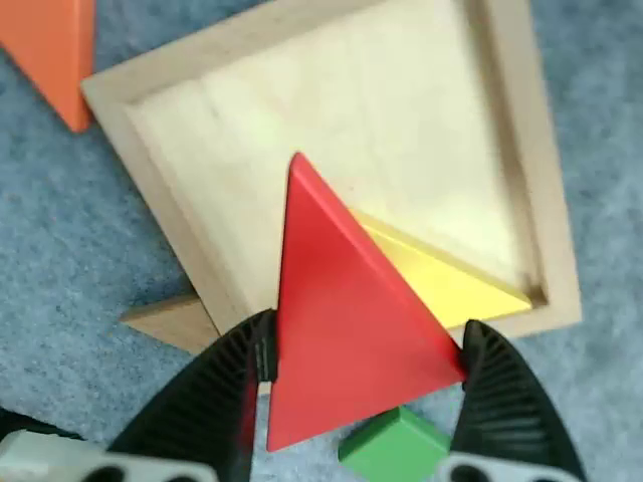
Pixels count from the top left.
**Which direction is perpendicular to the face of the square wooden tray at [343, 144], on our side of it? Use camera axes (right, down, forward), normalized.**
x=-0.05, y=0.42, z=-0.91

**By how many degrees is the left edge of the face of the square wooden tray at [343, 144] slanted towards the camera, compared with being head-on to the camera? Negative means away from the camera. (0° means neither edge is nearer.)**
0

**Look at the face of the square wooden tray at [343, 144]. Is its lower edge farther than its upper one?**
Yes

